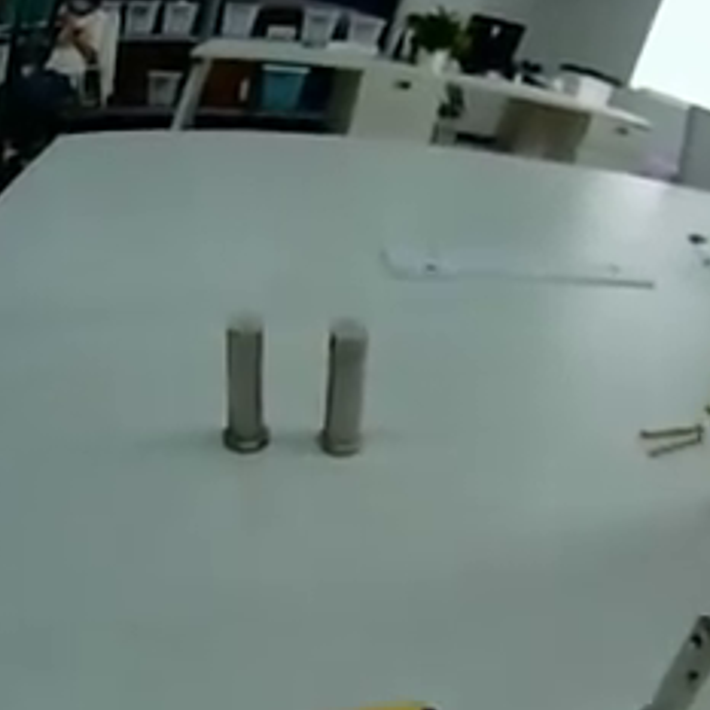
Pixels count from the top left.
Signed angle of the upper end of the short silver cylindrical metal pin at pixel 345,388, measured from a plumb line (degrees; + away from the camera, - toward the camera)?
1
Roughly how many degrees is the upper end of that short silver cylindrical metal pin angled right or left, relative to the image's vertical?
right by 4°
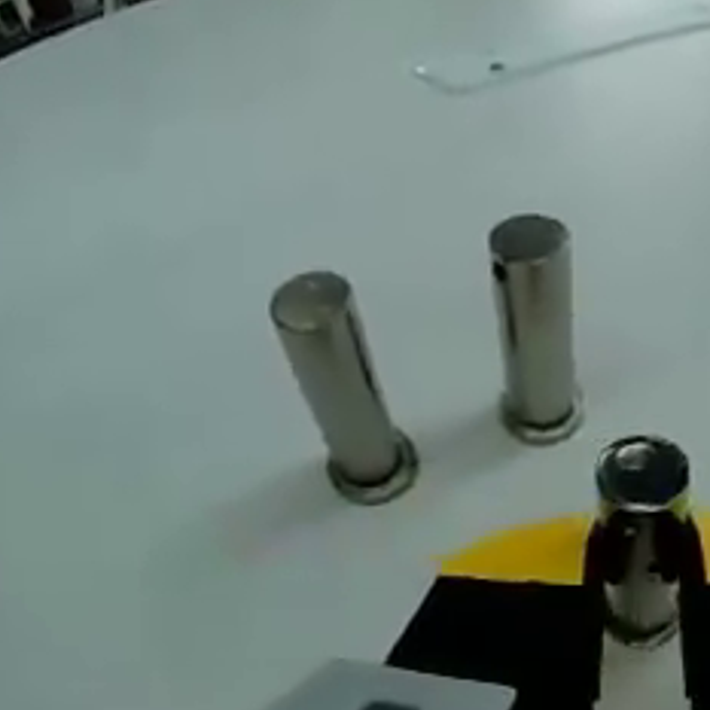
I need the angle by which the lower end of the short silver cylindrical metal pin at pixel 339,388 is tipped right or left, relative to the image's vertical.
right by 21°
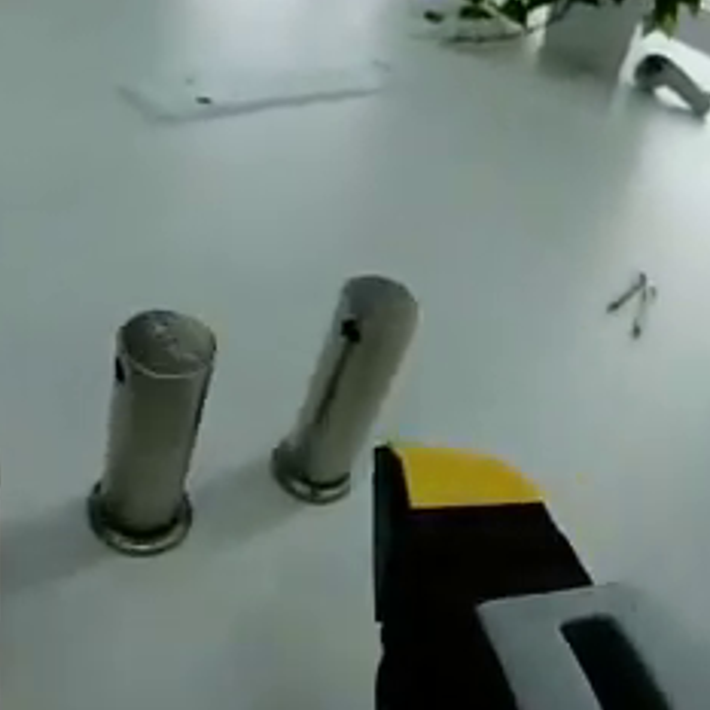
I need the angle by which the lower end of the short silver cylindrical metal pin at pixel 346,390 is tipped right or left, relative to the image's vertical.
left by 22°
